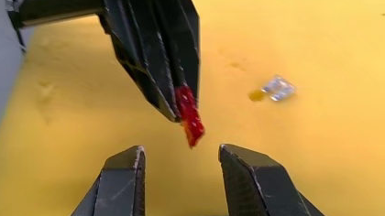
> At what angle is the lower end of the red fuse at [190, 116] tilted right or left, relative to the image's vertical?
15 degrees right
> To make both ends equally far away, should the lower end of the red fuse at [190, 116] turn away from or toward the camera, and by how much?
Turn it 23 degrees away from the camera
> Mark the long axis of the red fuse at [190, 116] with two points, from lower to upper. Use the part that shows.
[198, 146] and [182, 86]
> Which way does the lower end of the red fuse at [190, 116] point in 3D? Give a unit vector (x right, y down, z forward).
(0.24, 0.88, -0.40)
